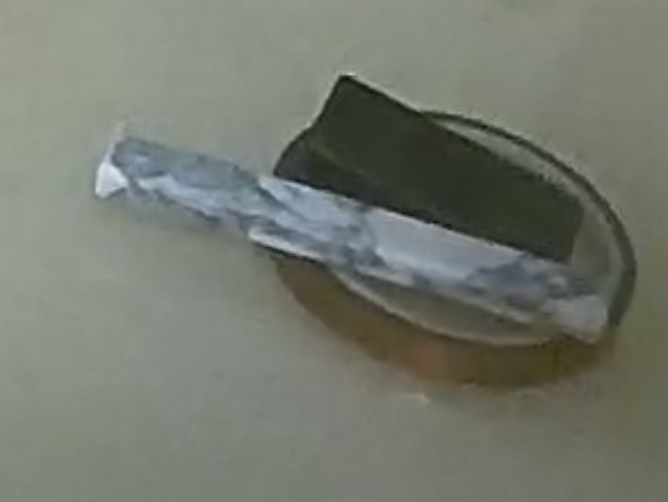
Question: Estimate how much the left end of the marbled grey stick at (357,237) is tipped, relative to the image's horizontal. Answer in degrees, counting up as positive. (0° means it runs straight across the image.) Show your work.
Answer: Ends: left (102,158); right (610,318)
Result: 17

